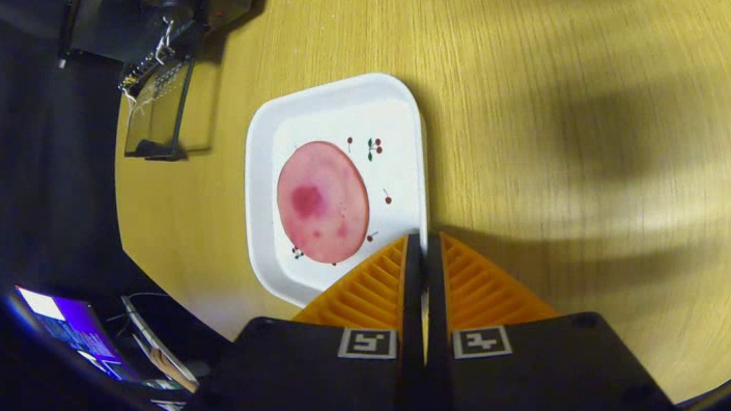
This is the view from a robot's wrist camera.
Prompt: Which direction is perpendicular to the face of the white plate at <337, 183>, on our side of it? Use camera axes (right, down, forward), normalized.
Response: x=-0.59, y=0.07, z=-0.80

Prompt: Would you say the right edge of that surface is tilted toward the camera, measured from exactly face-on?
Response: yes

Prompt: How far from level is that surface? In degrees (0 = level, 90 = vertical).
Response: 1 degree

